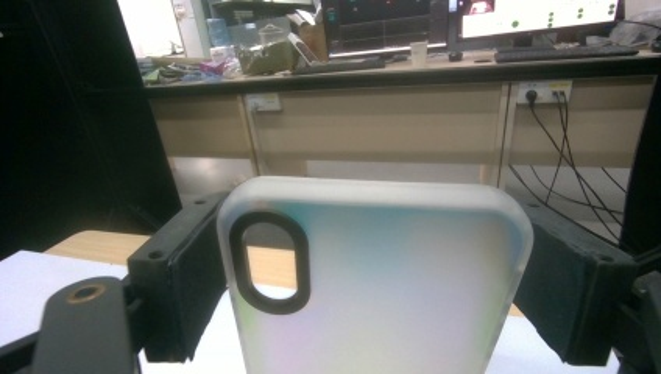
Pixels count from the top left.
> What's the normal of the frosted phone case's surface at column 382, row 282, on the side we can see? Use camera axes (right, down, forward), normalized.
(-0.07, 0.40, -0.91)
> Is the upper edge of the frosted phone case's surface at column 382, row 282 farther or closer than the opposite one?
Closer.
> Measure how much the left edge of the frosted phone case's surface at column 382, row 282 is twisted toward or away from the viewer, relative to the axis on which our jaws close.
5 degrees away from the viewer.
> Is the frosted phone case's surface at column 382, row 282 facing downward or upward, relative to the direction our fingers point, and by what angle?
6 degrees downward.
